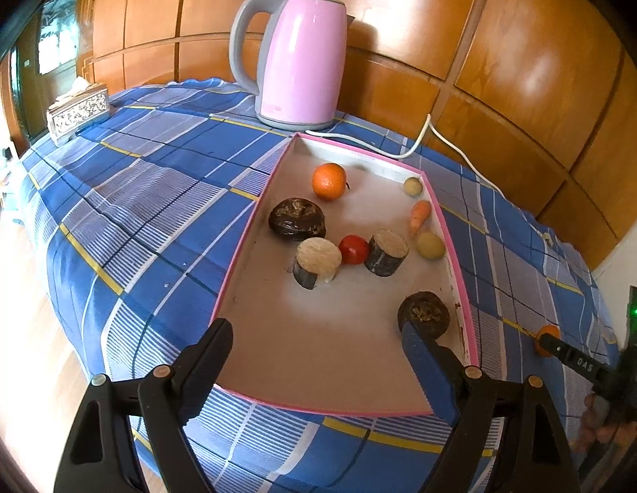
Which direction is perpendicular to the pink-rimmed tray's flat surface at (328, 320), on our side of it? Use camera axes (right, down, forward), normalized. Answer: [0.22, -0.63, -0.75]
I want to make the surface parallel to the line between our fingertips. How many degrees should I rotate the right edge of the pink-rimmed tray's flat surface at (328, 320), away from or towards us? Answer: turn it 11° towards us
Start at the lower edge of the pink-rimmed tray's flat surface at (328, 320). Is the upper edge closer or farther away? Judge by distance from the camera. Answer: farther away
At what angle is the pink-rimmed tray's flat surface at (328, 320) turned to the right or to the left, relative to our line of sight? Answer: 16° to the right
